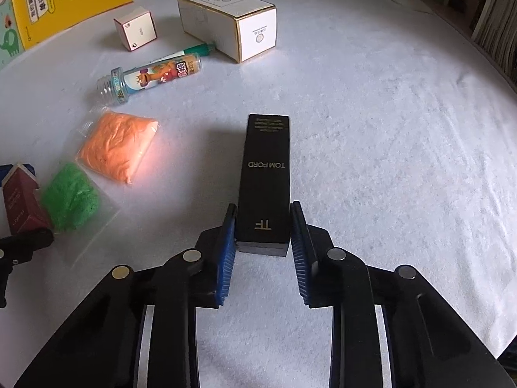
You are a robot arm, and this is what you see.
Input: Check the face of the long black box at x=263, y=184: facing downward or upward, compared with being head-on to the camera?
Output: Up
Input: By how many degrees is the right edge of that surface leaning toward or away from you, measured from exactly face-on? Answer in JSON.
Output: {"direction": "none", "degrees": 0}
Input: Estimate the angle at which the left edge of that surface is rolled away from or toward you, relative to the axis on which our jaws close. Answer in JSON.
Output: {"direction": "none", "degrees": 0}
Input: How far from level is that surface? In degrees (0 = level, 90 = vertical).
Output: 1°
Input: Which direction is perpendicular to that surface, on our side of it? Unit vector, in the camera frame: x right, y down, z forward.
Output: x=-0.01, y=-0.42, z=-0.91
